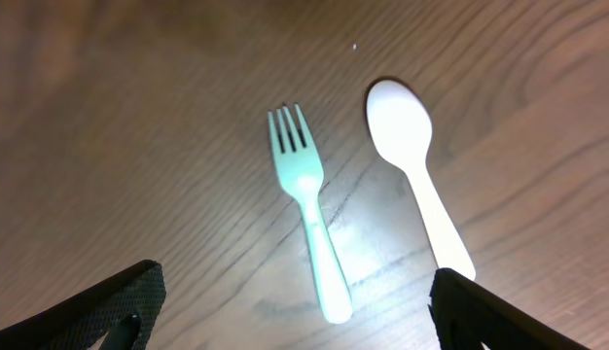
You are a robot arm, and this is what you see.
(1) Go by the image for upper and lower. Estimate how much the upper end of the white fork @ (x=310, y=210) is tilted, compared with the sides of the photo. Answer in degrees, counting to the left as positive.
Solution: 15
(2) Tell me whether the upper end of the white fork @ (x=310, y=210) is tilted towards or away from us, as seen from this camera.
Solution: towards
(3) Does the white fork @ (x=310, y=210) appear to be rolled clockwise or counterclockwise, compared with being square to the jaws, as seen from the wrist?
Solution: CCW
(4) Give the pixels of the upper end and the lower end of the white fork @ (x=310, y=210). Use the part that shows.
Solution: (x=282, y=106) and (x=341, y=323)
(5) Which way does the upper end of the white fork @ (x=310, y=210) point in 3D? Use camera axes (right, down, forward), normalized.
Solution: [-0.24, -0.87, -0.43]
